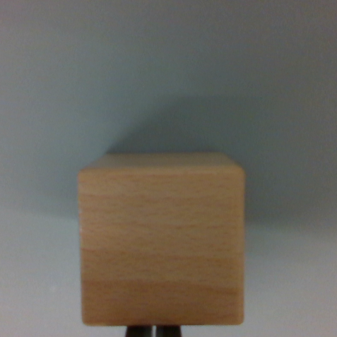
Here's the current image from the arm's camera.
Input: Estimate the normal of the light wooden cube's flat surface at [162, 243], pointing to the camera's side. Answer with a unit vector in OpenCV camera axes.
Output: x=-0.02, y=0.07, z=-1.00
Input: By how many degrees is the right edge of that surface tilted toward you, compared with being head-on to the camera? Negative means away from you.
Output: 2
